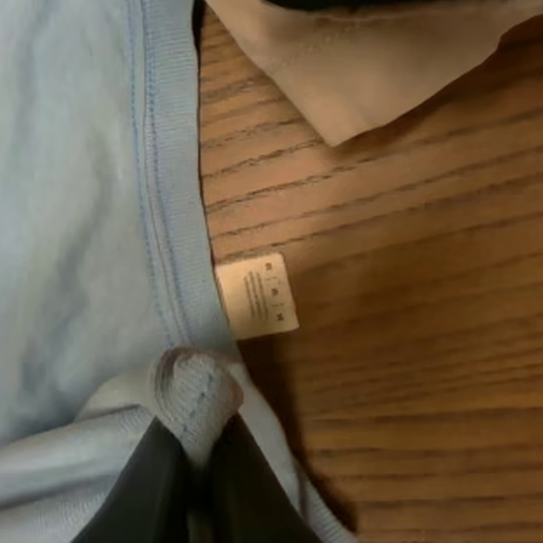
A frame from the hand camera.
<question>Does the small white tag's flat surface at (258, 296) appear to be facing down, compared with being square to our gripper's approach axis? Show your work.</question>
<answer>Normal (right, down, forward): [-0.11, 0.11, -0.99]
Fingers: [-0.11, -0.48, 0.87]
Result: No.</answer>
